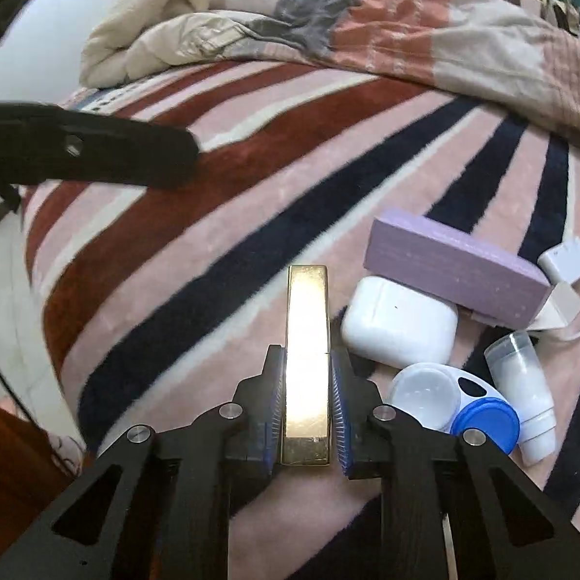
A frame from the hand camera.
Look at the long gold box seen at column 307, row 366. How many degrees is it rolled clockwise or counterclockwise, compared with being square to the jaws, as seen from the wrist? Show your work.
Ends: upper column 307, row 265; lower column 306, row 466
Axis, lower to upper (right, down, forward): (0.03, -0.89, 0.45)
Fingers: (0.03, -0.29, 0.96)
Result: clockwise by 1°

